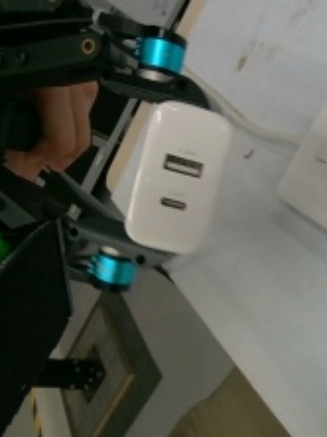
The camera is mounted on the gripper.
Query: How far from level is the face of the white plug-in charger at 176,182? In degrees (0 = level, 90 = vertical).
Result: 61°.
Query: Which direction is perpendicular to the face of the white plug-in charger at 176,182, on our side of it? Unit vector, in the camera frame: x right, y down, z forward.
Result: (-0.03, 0.22, -0.98)
